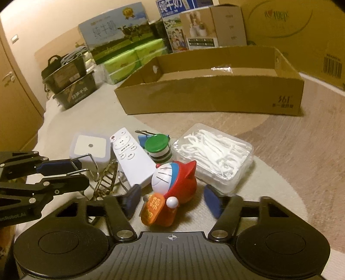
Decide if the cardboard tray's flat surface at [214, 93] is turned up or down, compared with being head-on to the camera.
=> Down
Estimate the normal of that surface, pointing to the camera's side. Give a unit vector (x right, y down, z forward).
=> [-0.31, 0.72, -0.62]
